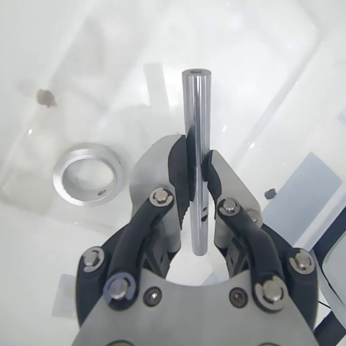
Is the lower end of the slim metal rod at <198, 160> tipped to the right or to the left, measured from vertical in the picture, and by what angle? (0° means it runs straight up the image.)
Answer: To the right by 1 degree.
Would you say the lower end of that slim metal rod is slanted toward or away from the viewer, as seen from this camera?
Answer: Away from the viewer.
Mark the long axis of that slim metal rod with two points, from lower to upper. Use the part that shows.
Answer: <199, 255> and <196, 68>
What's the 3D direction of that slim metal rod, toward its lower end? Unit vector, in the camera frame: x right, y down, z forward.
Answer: [0.06, 0.87, 0.48]
